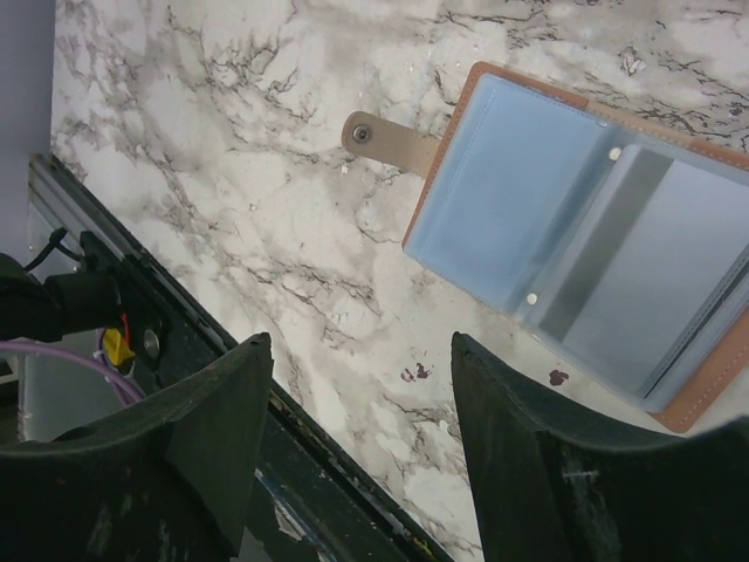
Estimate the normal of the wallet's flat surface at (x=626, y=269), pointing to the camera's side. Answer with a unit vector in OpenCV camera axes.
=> x=-0.68, y=0.09, z=-0.72
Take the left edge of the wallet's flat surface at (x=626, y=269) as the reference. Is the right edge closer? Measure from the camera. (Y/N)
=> Y
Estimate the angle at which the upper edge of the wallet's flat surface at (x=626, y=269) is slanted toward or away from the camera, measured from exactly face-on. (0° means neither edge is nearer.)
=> toward by 4°
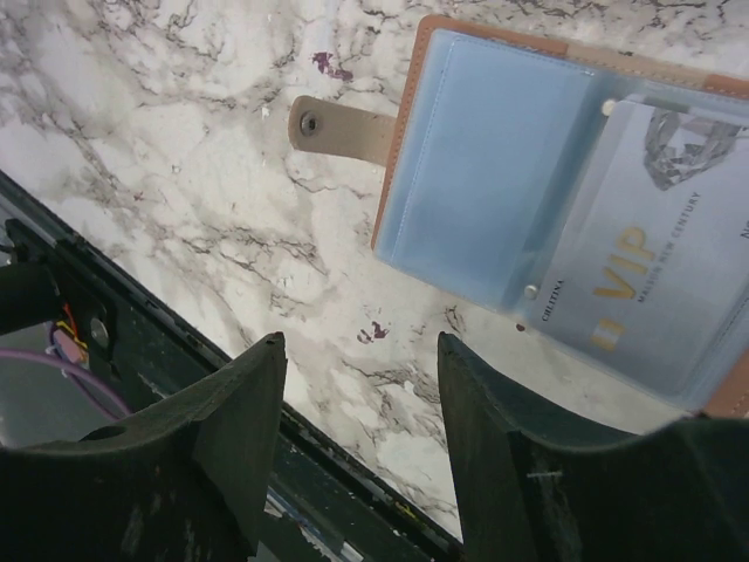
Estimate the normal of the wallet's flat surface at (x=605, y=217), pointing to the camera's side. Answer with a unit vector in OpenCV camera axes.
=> x=-0.63, y=0.24, z=-0.74
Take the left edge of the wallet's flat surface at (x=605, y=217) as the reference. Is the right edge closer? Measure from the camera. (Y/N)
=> Y
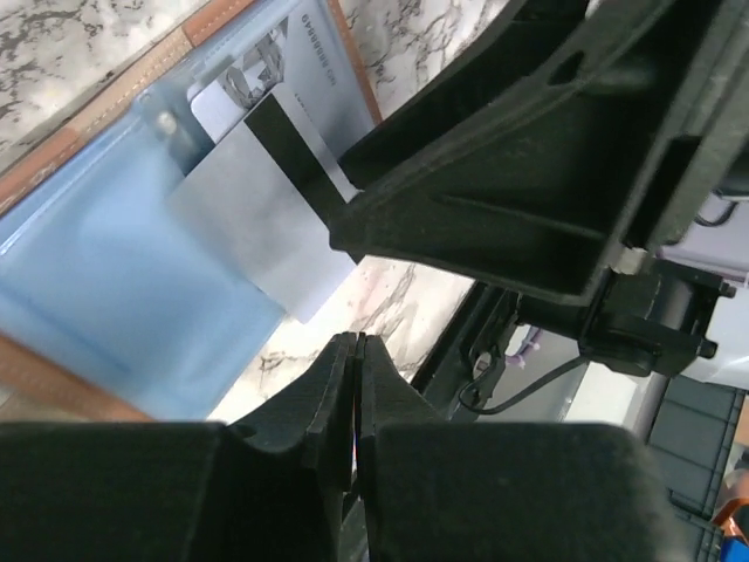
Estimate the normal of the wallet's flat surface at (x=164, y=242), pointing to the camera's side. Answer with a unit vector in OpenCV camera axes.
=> x=0.74, y=0.32, z=-0.59
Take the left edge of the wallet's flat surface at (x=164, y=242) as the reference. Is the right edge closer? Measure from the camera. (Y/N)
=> N
